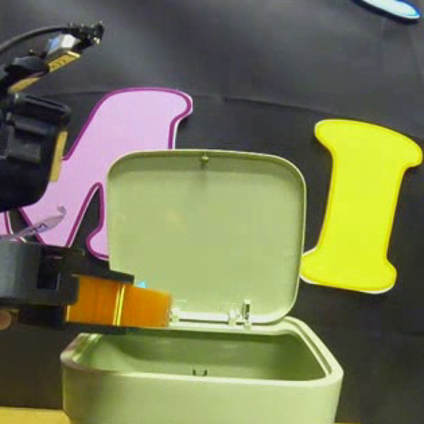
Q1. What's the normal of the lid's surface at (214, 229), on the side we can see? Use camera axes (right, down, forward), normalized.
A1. (0.00, 0.04, -1.00)

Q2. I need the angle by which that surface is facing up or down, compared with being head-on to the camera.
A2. 5° down

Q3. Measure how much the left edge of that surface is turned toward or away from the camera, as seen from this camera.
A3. 0°

